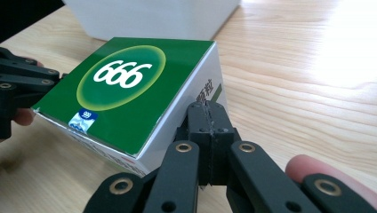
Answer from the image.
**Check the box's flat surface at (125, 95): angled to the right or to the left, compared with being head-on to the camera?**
left

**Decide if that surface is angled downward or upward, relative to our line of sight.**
up

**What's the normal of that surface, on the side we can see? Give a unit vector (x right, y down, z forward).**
[-0.21, -0.61, -0.76]

